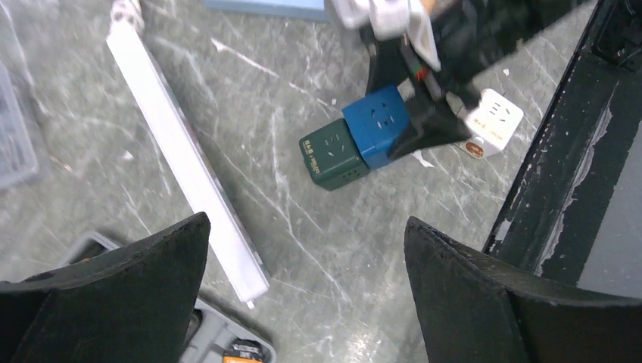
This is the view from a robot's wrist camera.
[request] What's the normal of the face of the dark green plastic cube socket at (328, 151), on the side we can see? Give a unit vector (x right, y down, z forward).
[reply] (-0.29, -0.21, -0.93)
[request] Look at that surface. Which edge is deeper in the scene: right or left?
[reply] left
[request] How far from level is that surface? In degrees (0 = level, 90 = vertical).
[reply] 22°
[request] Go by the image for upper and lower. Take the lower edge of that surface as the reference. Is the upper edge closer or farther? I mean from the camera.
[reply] farther
